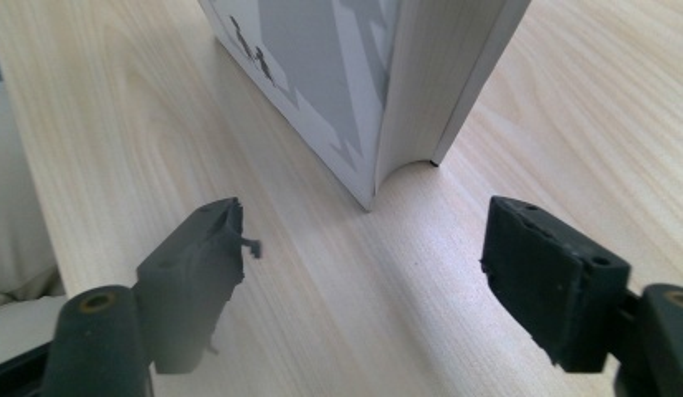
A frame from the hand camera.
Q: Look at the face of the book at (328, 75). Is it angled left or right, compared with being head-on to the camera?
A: Left.
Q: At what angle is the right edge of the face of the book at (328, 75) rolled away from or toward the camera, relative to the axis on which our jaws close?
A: Toward by 50 degrees.
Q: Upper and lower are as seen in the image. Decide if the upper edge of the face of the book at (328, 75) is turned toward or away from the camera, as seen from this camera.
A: Toward.
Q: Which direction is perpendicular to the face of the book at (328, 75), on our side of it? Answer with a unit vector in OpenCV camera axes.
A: x=-0.77, y=0.60, z=-0.23
